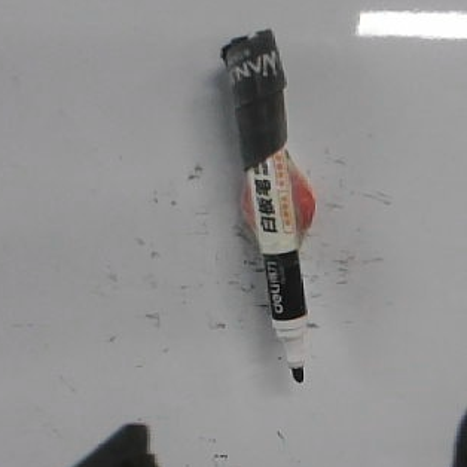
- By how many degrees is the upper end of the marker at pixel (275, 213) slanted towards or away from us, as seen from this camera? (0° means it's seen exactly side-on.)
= 14° towards
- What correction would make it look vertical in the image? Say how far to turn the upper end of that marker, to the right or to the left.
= Turn it 8° right
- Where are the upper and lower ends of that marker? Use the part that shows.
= (249, 32) and (299, 381)
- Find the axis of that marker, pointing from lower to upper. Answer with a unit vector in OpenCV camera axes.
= x=-0.15, y=-0.96, z=-0.24
